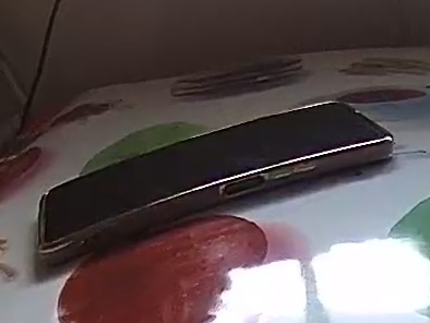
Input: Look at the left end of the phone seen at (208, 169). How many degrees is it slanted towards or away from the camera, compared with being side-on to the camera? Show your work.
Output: Ends: left (33, 238); right (390, 122)
Axis, right to left (right, down, forward): x=-0.95, y=0.27, z=-0.13
Result: towards by 7°
